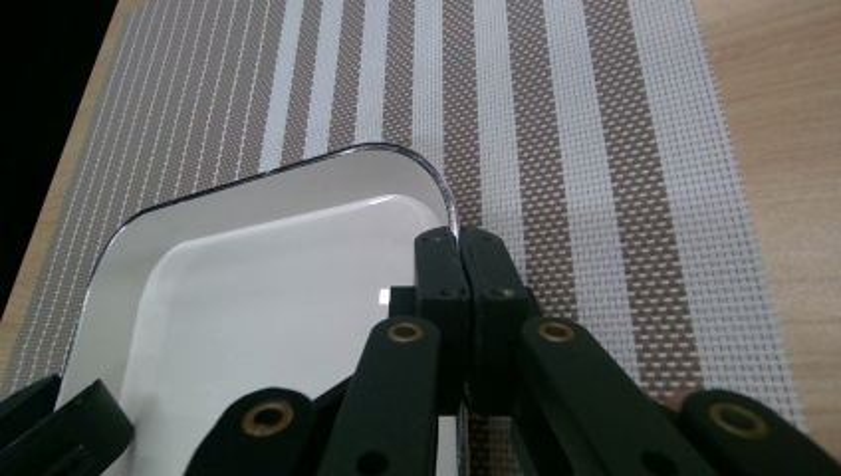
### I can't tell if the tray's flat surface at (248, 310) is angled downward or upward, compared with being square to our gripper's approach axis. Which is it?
Up

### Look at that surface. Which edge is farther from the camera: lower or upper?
Upper

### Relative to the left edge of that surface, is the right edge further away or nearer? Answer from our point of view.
Nearer

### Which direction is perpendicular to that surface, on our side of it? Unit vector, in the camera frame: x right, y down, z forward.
[-0.44, -0.31, -0.84]

